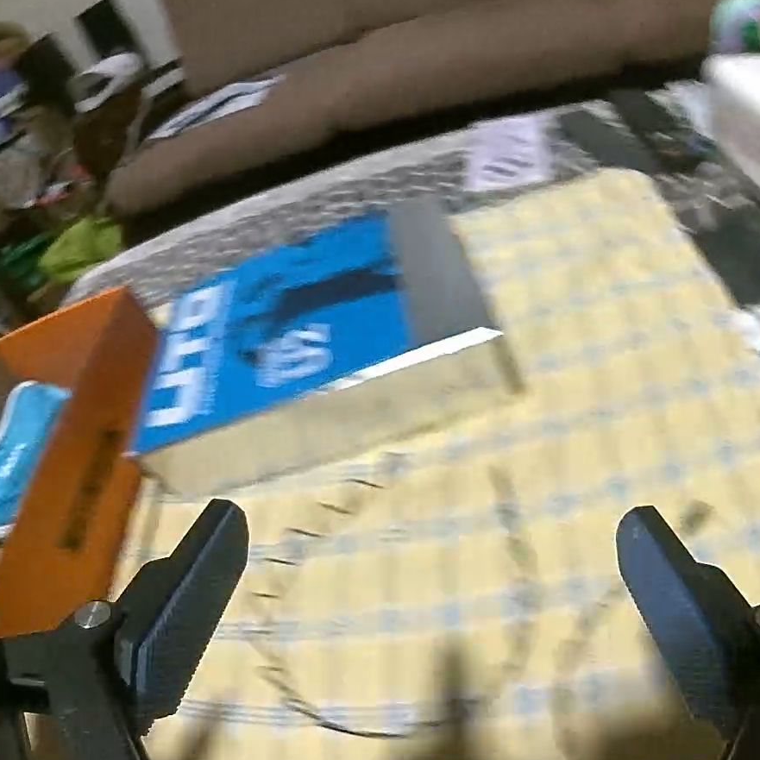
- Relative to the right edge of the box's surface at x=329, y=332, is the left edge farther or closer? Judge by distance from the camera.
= Farther.
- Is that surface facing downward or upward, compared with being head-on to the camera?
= Upward.
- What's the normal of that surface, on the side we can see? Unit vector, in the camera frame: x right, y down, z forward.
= x=-0.35, y=-0.61, z=-0.71
